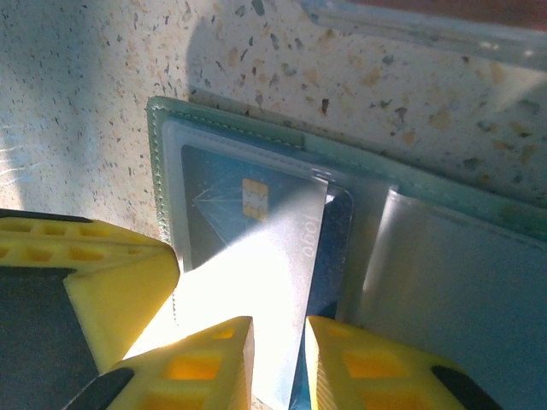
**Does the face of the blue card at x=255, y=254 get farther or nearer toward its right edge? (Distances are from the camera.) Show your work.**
Normal (right, down, forward): [-0.59, 0.33, -0.74]
Result: nearer

